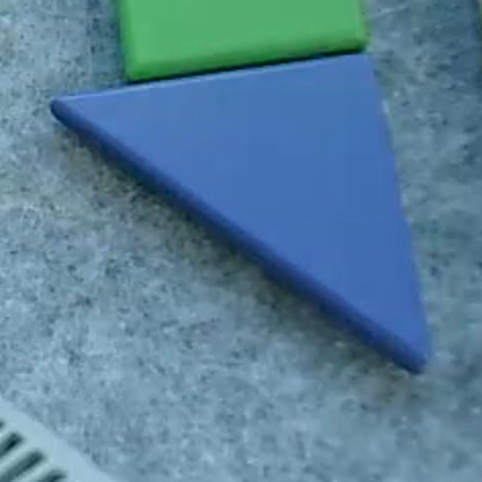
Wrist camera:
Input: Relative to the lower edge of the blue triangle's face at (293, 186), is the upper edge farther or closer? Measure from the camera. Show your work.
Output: Normal (right, down, forward): x=0.07, y=-0.17, z=-0.98
Result: farther
